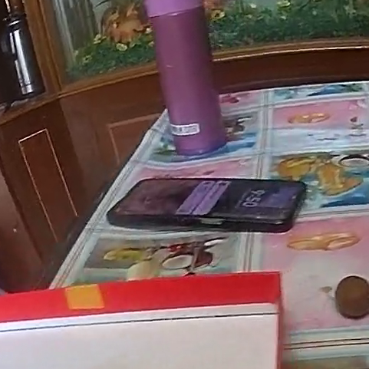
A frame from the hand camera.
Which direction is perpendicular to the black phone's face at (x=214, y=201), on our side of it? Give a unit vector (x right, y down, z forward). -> [-0.18, -0.89, -0.42]
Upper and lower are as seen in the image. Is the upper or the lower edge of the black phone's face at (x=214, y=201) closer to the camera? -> lower
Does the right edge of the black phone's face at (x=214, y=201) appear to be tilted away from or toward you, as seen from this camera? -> toward
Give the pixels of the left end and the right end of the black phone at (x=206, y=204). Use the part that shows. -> (x=108, y=206) and (x=304, y=206)
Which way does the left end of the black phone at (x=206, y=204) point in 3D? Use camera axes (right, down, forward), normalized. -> [-0.92, 0.01, 0.39]
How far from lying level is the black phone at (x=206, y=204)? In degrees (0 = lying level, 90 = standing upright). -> 1°
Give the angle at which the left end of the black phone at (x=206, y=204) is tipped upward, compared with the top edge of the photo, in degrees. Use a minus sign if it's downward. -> 0
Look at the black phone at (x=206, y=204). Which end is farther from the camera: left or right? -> left
